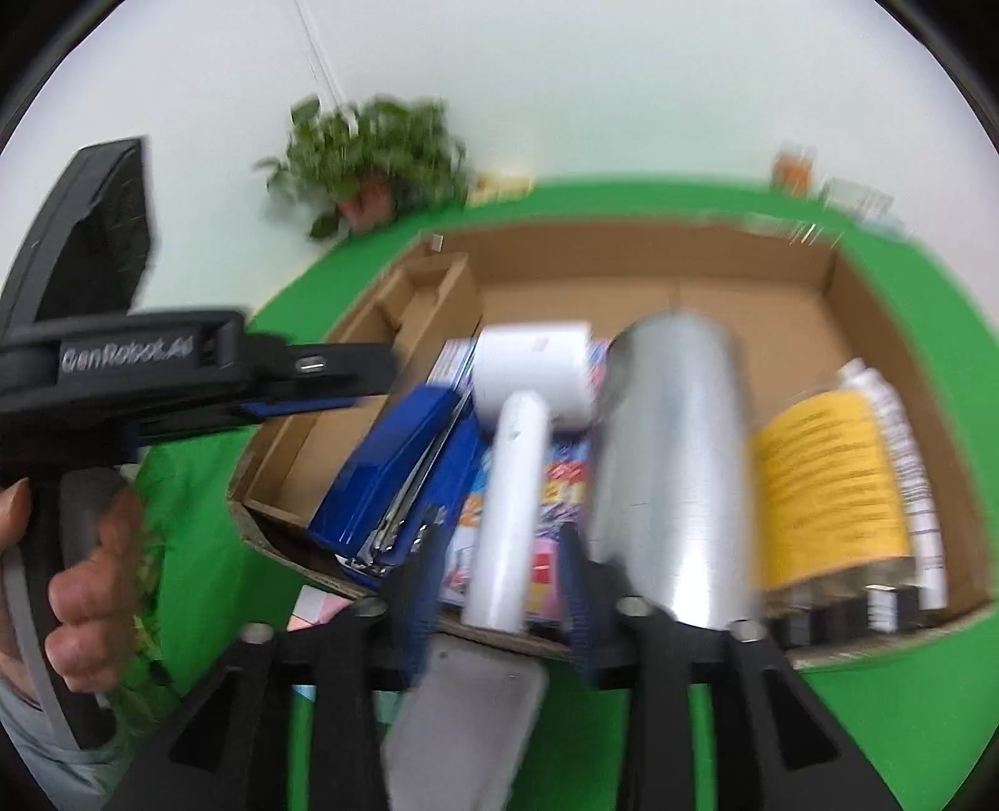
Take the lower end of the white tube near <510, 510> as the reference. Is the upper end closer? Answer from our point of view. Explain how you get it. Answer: Ends: upper <529, 390>; lower <490, 629>
Axis, lower to upper (right, down, forward): [0.16, -0.83, 0.54]
Result: no
